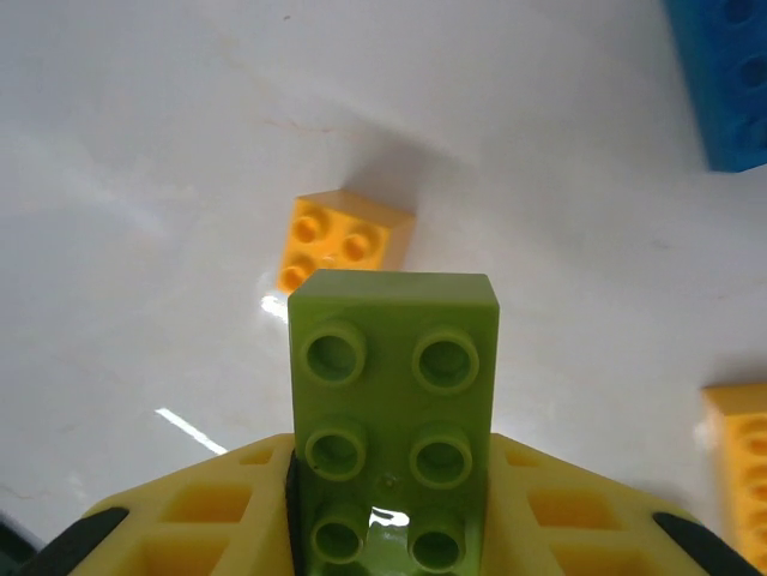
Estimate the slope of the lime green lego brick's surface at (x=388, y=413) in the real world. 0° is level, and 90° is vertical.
11°
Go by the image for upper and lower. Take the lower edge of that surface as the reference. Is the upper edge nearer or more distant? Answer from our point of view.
nearer
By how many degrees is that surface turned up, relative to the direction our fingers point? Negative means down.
15
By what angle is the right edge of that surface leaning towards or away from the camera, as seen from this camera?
towards by 4°
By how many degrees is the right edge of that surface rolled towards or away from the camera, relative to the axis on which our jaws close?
towards by 4°
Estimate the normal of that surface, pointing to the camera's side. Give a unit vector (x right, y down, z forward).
(-0.08, 0.21, -0.97)
